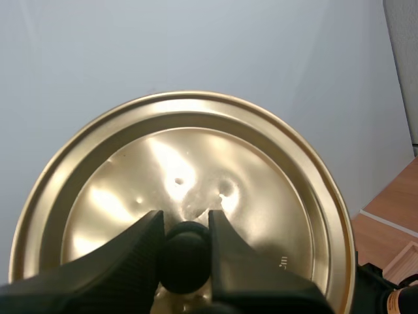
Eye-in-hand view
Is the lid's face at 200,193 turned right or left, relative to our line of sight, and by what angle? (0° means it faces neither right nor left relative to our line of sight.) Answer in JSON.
{"direction": "left", "degrees": 2}
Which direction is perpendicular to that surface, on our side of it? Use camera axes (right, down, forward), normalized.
(-0.01, -0.12, -0.99)
